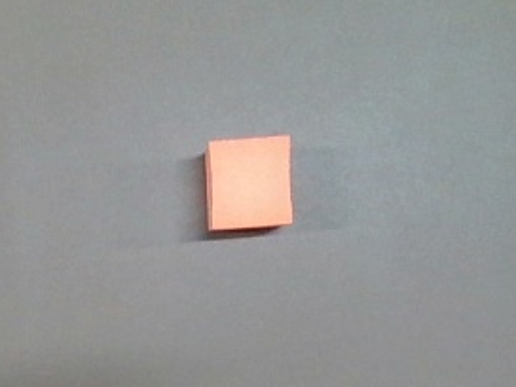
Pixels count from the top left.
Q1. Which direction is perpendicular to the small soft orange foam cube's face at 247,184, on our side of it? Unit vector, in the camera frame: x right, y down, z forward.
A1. x=0.09, y=-0.04, z=-1.00

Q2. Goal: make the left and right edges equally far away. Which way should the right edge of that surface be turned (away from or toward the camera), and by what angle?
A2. turn it 4 degrees toward the camera

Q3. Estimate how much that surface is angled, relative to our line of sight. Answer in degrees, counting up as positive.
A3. 3

